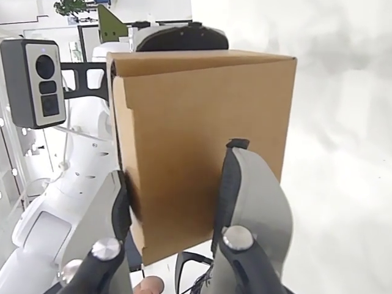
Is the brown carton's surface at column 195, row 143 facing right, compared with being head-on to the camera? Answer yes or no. Yes.
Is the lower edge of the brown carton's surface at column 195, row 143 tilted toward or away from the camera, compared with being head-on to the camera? Away.
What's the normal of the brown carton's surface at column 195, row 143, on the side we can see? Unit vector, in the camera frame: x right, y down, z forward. [0.46, 0.28, -0.84]
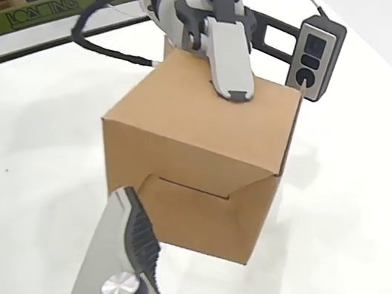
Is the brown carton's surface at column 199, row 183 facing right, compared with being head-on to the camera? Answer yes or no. No.
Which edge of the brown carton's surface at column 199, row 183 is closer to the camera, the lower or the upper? Upper.
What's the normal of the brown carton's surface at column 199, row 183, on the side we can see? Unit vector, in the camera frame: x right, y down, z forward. [-0.33, 0.52, -0.79]
